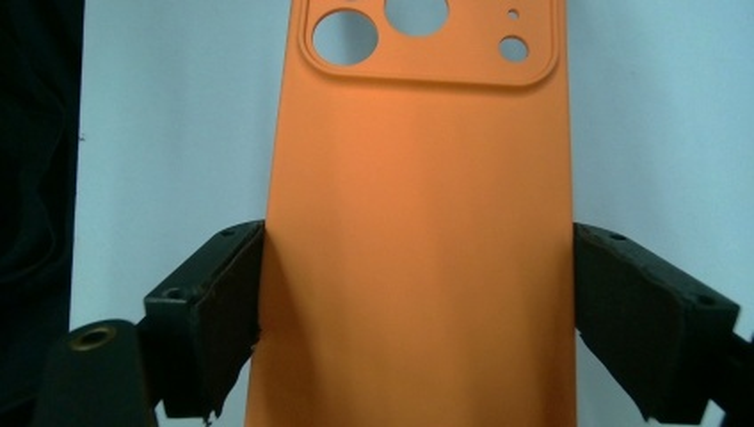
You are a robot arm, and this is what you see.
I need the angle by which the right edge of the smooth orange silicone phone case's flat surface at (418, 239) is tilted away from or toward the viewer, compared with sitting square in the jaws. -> 1° toward
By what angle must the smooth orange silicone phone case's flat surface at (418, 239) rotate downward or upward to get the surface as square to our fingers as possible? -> turn it 27° down
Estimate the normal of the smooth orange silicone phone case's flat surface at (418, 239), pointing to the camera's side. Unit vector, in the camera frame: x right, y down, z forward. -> x=0.00, y=-0.15, z=-0.99
